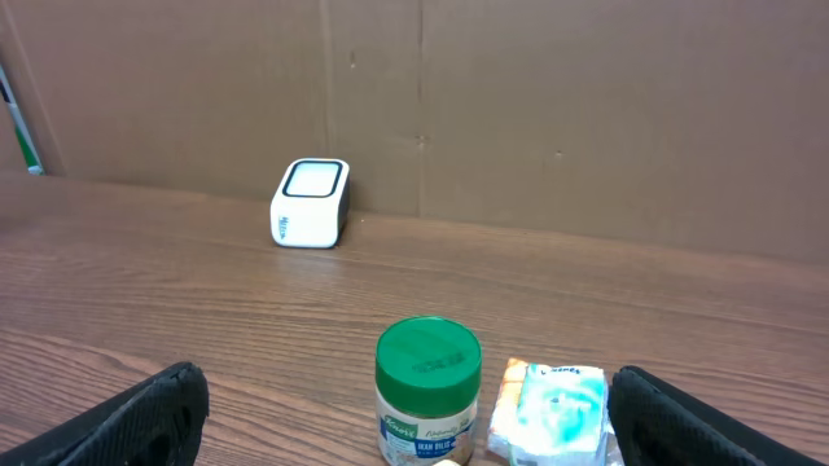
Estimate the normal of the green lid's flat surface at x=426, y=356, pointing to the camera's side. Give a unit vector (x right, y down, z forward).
(0.03, -0.84, -0.54)
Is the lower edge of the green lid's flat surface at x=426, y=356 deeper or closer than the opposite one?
closer
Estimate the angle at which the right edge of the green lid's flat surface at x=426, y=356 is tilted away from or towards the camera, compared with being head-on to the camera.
away by 4 degrees
